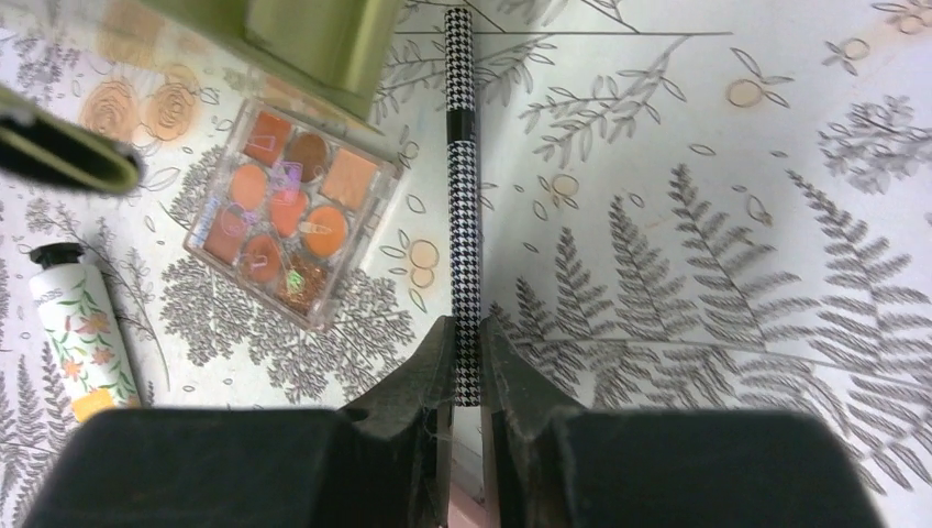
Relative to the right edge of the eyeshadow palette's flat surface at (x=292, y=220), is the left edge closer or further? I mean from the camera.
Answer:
further
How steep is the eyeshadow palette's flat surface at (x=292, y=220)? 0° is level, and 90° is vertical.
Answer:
3 deg
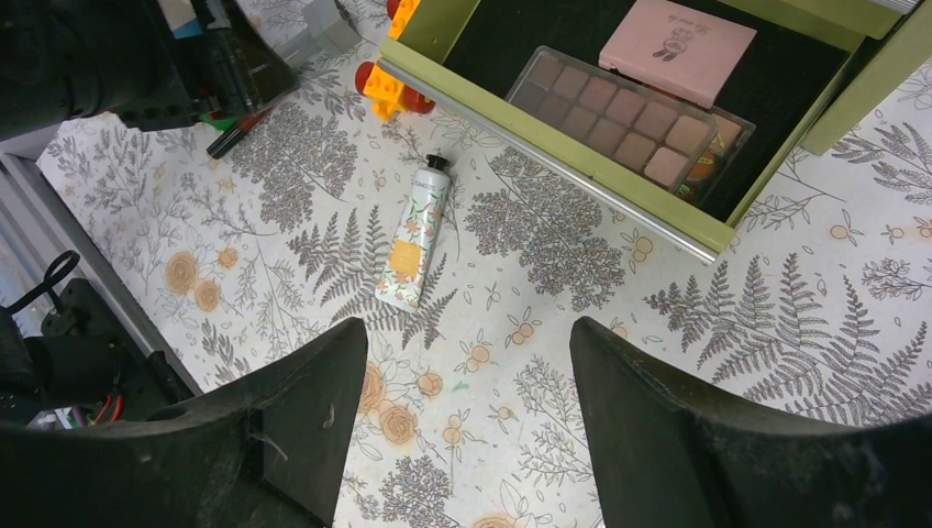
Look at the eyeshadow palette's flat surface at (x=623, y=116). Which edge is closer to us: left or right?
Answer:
right
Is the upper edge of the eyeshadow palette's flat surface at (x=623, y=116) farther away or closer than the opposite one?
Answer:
farther away
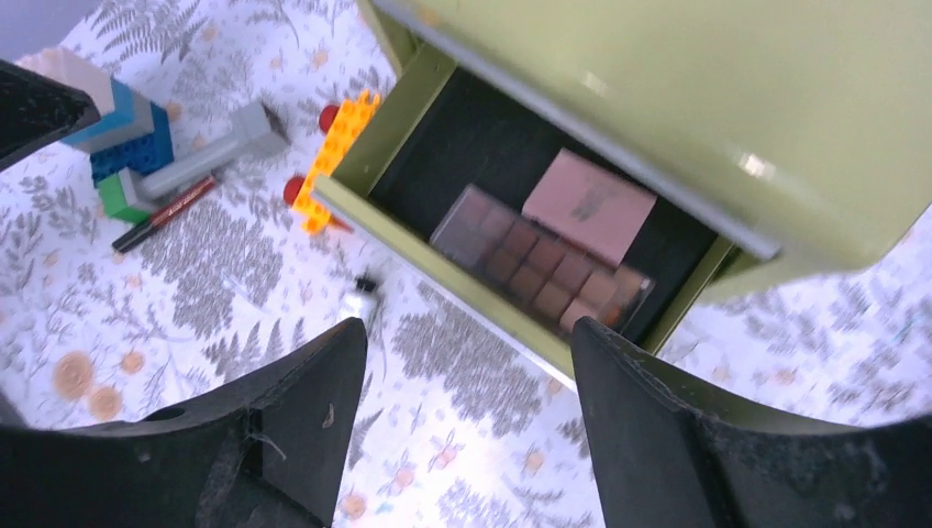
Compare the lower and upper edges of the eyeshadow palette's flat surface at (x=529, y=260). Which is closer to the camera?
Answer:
lower
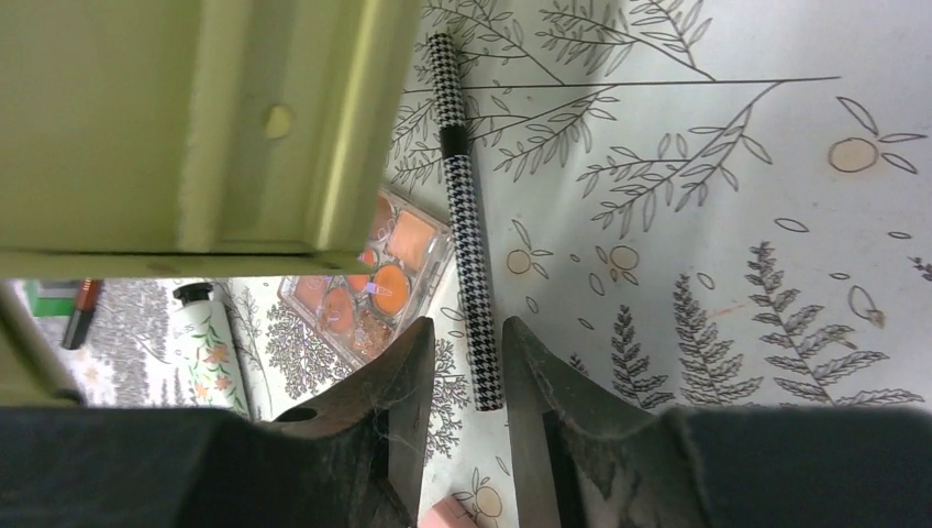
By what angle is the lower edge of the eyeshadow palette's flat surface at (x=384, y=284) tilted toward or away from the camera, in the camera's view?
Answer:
away by 4 deg
